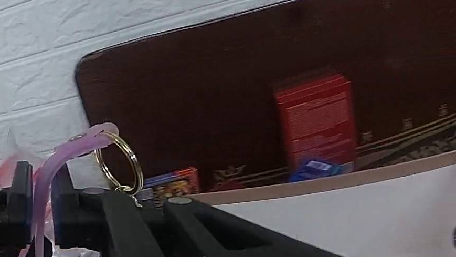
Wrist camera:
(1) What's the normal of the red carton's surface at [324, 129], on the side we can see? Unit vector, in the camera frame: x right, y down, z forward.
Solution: x=0.08, y=0.36, z=-0.93
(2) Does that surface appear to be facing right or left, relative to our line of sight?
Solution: Right
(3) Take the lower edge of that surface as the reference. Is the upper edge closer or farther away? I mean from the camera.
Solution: Closer
